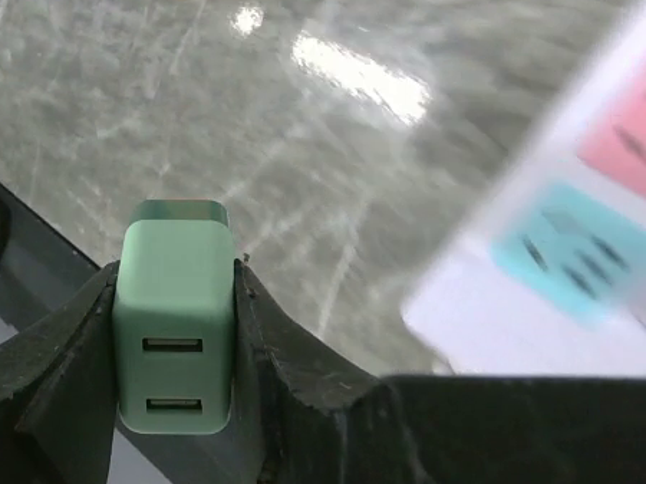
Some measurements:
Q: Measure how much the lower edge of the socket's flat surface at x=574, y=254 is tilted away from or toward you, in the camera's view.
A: Away by 21 degrees.
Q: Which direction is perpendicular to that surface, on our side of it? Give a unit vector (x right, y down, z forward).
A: [-0.45, 0.33, -0.83]
